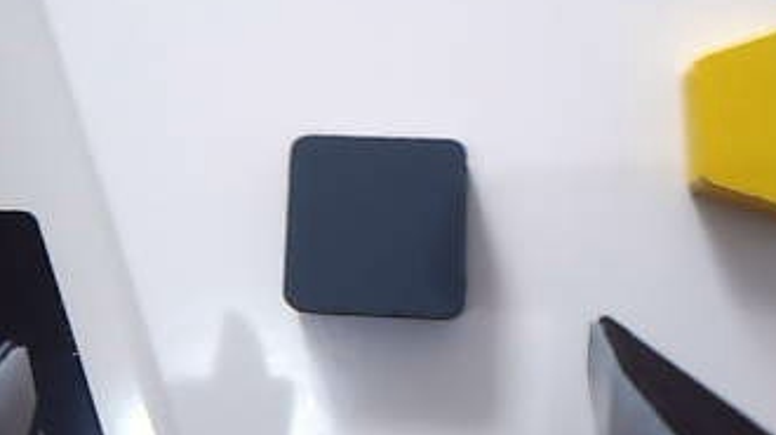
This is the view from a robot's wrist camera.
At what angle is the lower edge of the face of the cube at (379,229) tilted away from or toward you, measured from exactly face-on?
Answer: Toward me by 7 degrees
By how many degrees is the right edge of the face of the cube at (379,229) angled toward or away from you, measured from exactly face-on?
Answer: Toward me by 4 degrees
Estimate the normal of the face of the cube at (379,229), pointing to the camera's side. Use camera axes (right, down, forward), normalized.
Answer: (-0.06, -0.14, -0.99)
